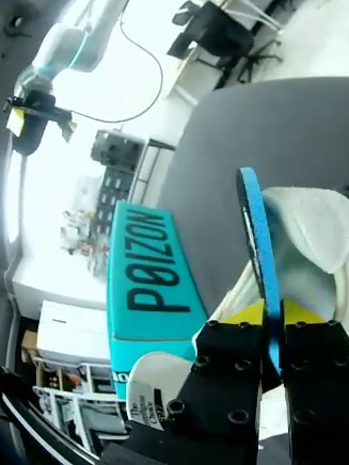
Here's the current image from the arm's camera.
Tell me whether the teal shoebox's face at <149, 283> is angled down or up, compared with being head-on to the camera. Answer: Up
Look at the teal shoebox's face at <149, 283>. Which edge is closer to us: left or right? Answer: The left edge
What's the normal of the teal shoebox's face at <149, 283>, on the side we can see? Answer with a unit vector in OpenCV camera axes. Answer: x=0.28, y=-0.82, z=-0.50
